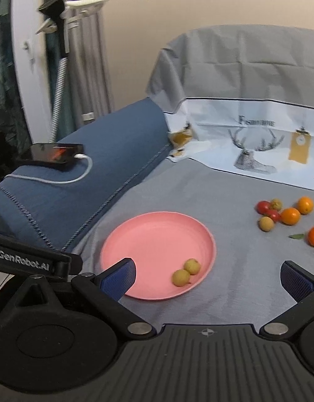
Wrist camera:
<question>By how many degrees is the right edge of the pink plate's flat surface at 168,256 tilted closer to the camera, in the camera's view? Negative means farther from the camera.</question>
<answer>10</answer>
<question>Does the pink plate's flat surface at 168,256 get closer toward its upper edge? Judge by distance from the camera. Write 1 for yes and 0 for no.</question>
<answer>0</answer>
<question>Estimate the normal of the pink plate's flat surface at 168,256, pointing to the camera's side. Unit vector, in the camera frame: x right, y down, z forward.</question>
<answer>(-0.16, -0.78, -0.61)</answer>
